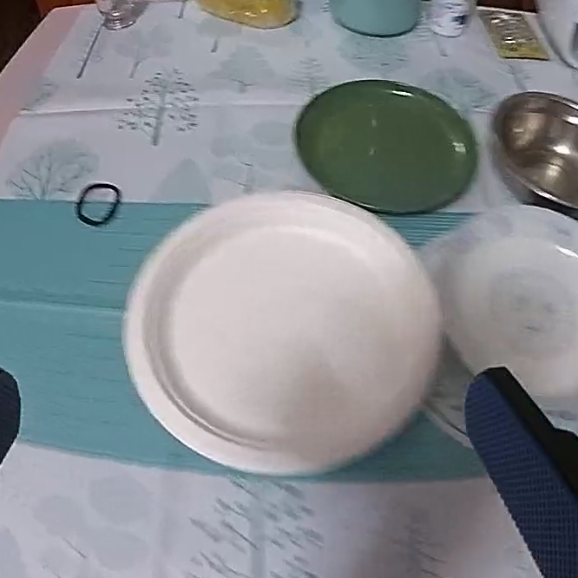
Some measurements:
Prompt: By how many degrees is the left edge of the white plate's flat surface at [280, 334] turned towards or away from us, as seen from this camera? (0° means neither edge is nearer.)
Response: 0 degrees

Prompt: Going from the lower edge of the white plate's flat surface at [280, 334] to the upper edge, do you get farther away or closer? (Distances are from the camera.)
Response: farther away

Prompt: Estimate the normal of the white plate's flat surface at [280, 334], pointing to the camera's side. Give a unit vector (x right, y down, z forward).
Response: x=0.01, y=-0.50, z=-0.86

